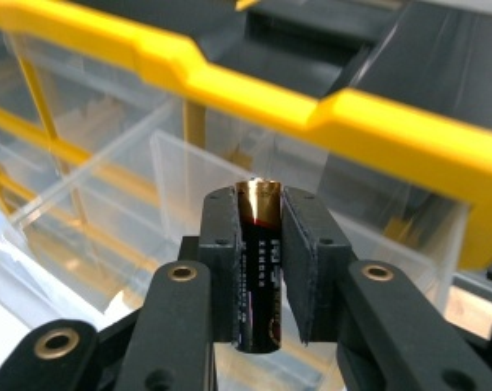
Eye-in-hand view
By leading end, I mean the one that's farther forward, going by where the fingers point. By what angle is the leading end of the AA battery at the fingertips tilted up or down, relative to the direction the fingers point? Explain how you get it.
Ends: upper (262, 179); lower (261, 353)
Axis, lower to upper (right, down, forward): (0.02, -0.97, 0.26)
Fingers: (-0.05, -0.31, 0.95)
Result: up by 57°
